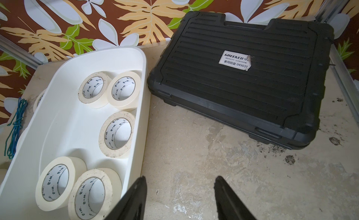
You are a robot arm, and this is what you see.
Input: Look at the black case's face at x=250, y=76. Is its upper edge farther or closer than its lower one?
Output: Farther
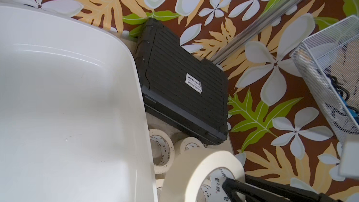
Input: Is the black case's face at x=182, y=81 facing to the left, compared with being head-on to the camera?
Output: No
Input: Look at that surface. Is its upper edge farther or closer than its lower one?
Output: Farther
